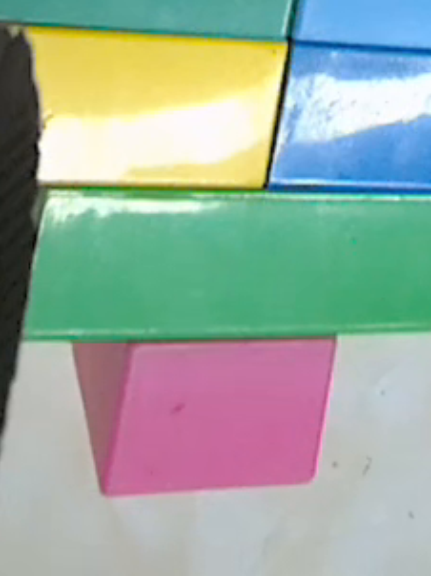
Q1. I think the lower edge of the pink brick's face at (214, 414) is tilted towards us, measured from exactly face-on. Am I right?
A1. no

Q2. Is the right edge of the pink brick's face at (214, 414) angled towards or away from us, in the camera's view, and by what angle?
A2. 18° away

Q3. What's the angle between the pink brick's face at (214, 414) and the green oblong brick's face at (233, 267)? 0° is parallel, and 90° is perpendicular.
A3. 2°

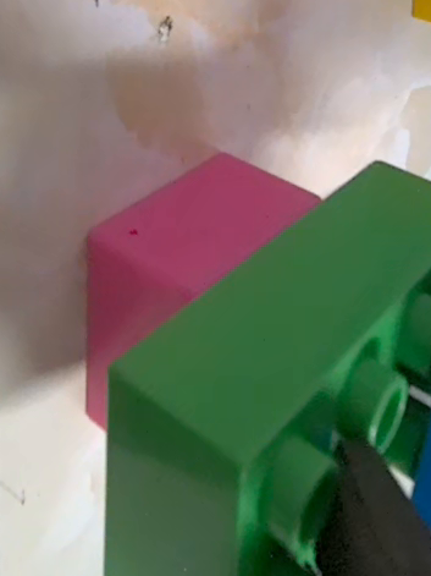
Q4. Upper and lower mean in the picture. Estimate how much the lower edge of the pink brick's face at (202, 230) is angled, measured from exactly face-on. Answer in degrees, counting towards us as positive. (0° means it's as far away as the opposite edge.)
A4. 56

